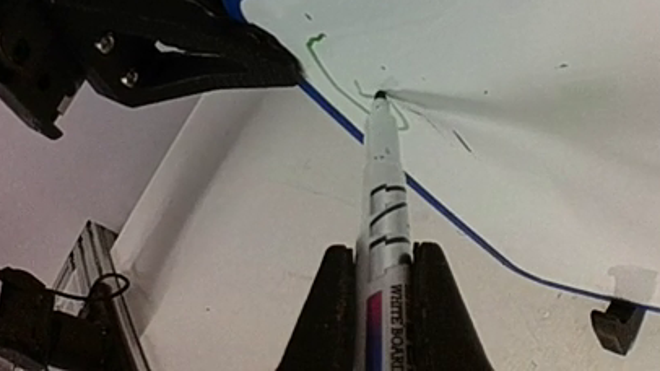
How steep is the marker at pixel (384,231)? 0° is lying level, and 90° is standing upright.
19 degrees
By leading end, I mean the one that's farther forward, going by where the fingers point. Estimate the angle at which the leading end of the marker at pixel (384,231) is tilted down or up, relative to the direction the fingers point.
down by 9 degrees
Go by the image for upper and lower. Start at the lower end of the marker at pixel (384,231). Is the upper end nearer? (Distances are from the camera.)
no
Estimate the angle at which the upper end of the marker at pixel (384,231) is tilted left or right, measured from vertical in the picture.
0 degrees
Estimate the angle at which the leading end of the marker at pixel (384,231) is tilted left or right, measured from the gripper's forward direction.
0 degrees
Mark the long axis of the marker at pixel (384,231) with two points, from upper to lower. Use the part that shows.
(383,91) and (385,370)
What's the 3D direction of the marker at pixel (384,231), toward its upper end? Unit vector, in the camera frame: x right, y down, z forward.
x=0.08, y=-0.62, z=0.78
